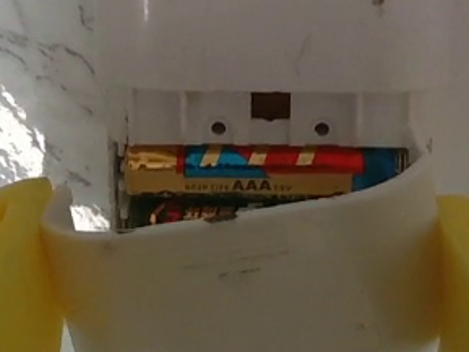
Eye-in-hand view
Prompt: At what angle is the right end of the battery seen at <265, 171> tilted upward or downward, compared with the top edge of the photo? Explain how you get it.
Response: Ends: right <409, 168>; left <122, 172>
Result: 1° upward

